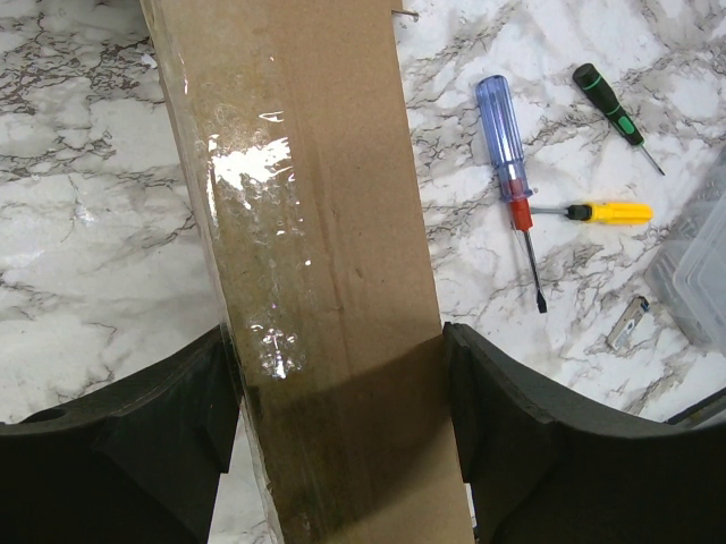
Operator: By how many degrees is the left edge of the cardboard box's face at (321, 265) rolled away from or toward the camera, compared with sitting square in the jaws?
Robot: 21 degrees toward the camera
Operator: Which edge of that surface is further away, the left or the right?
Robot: The right edge
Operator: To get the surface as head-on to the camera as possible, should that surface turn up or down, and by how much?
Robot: Turn it 4 degrees up
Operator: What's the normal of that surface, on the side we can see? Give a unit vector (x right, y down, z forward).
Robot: [0.35, 0.08, -0.93]
